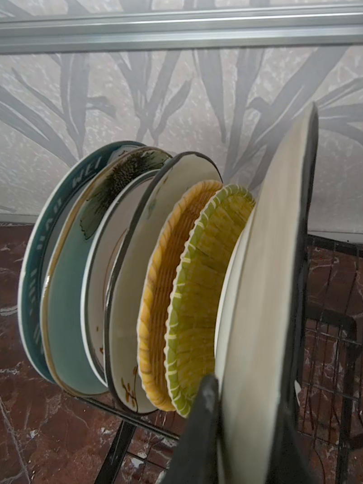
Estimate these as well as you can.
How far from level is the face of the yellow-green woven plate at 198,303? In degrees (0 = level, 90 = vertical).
76°.
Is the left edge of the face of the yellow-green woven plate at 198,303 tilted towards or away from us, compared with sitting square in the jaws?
Towards us.
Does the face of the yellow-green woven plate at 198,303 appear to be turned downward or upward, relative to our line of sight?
Downward.
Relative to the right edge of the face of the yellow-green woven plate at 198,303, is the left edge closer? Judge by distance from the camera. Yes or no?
Yes.
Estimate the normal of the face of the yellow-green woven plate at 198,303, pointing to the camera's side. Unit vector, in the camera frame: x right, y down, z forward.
[0.79, 0.12, -0.60]
